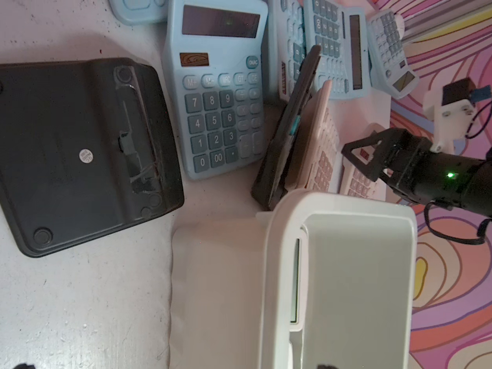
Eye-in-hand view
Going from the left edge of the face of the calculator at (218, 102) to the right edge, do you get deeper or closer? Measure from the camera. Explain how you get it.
Normal (right, down, forward): x=0.75, y=0.07, z=-0.66
Result: deeper
